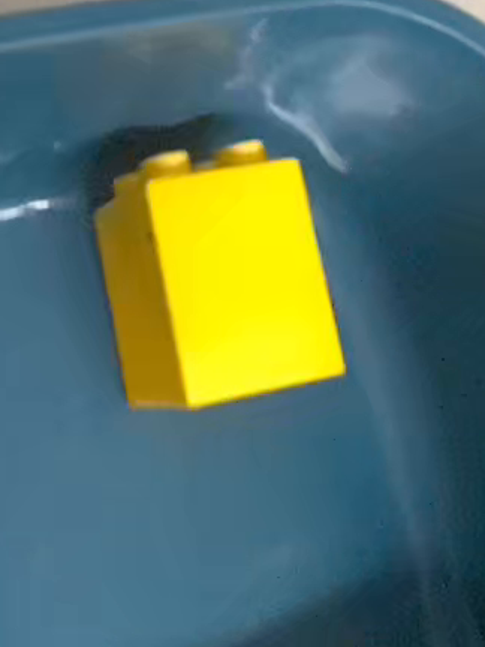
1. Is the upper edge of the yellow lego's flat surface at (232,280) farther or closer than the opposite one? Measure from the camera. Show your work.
Normal (right, down, forward): [0.37, -0.10, -0.93]
Result: Farther.
